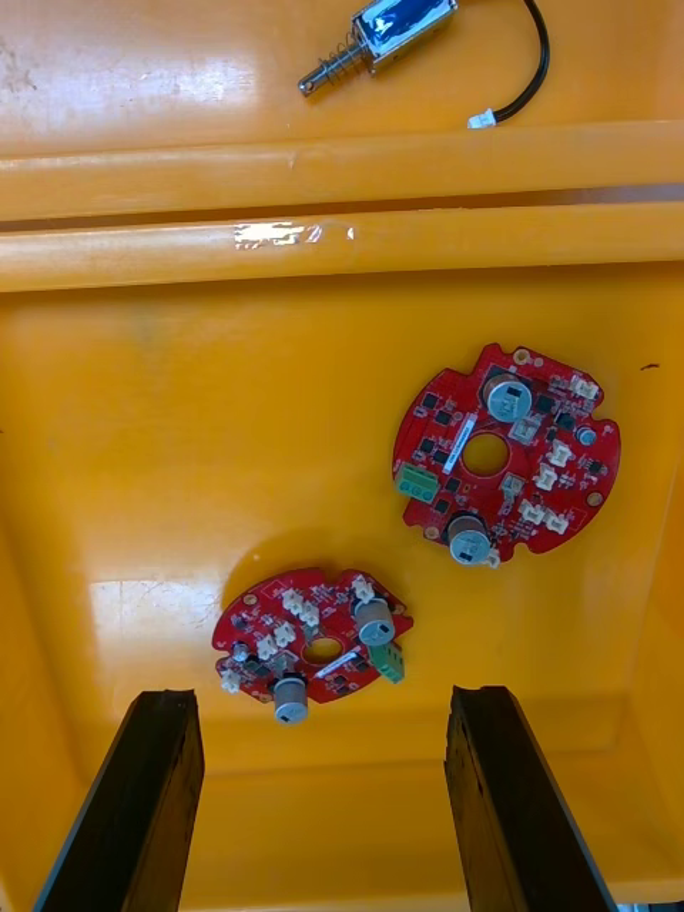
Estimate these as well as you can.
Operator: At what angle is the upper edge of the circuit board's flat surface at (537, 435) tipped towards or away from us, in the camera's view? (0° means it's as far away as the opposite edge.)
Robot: 18° towards us
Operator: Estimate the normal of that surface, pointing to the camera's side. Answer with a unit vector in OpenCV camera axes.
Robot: x=-0.11, y=0.33, z=-0.94
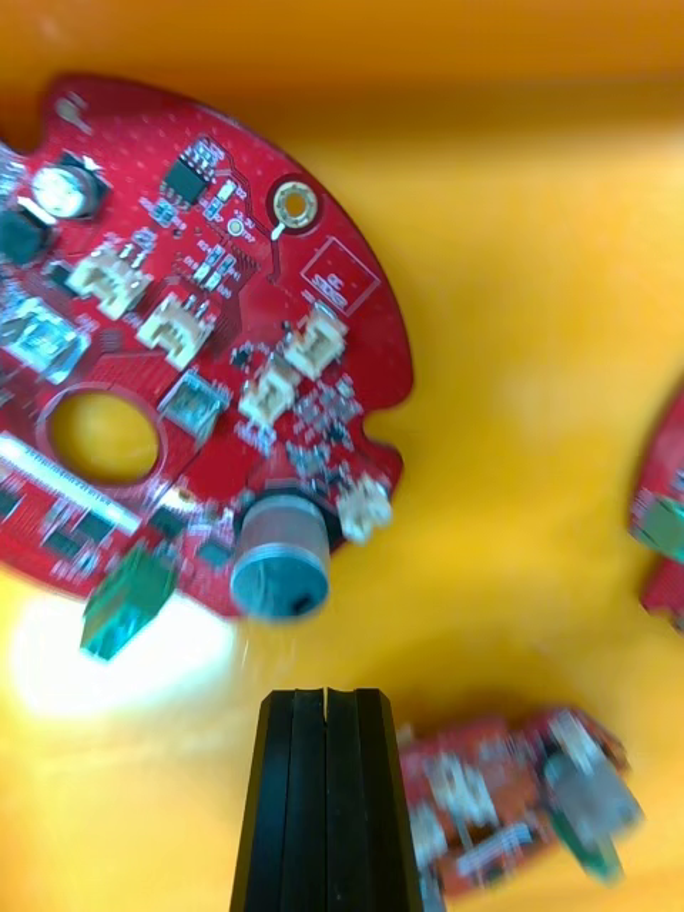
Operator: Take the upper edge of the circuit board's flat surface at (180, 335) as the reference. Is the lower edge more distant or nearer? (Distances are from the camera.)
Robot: more distant
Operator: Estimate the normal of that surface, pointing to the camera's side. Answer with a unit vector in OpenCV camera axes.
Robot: x=0.11, y=0.49, z=-0.87
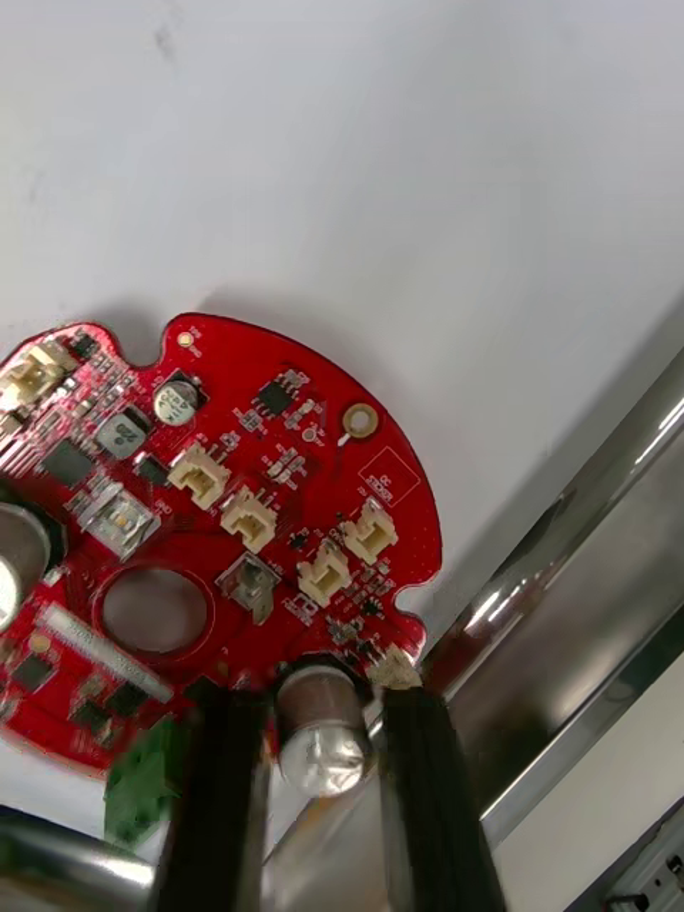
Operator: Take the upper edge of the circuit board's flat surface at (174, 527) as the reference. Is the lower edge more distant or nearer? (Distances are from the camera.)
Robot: more distant
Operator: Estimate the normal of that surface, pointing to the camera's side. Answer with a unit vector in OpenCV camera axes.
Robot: x=0.16, y=0.39, z=-0.91
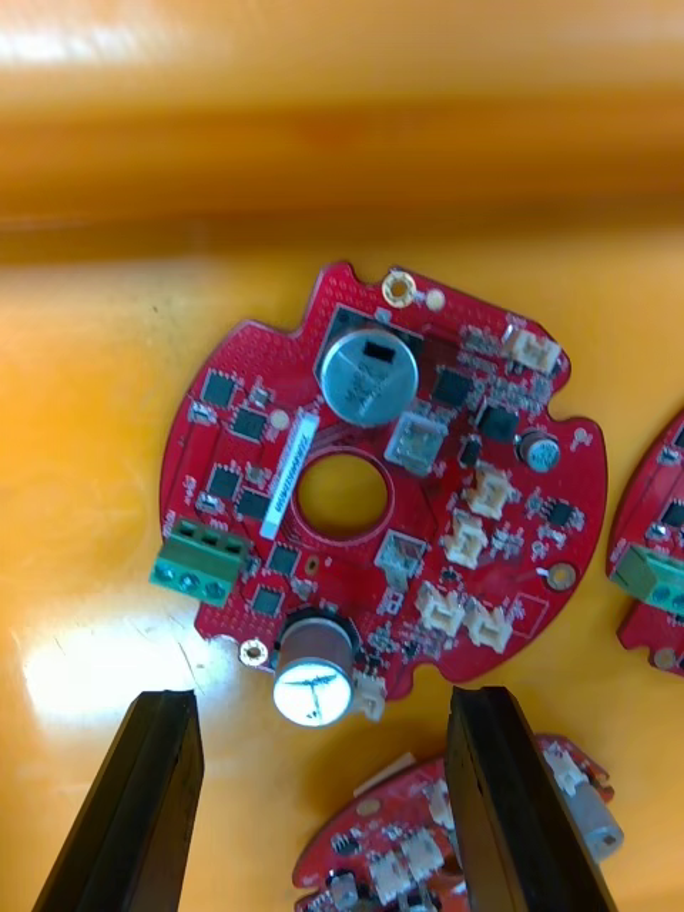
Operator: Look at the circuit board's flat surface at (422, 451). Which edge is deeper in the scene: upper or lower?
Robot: the lower edge
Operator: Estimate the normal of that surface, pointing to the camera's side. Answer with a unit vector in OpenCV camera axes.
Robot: x=0.00, y=0.30, z=-0.95
